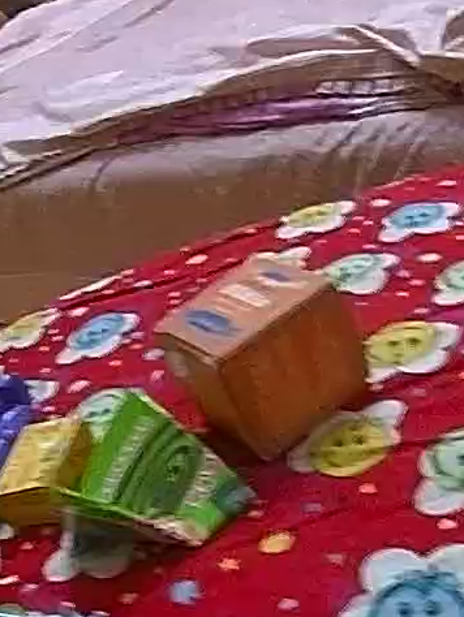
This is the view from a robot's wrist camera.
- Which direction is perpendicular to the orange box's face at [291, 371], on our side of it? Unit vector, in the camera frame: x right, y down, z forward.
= (0.51, 0.20, -0.84)
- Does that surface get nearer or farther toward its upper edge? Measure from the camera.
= Nearer
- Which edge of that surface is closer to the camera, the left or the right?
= The left edge
